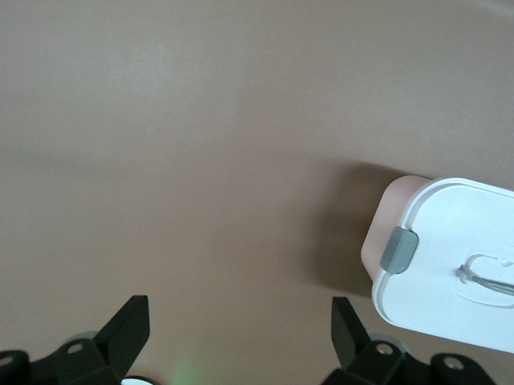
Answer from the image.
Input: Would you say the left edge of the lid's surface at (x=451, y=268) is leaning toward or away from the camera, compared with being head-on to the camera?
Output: Toward
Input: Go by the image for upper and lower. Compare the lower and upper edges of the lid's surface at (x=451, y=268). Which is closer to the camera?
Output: Upper
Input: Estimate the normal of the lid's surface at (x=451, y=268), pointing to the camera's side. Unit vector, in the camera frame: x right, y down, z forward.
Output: [0.09, 0.24, -0.97]
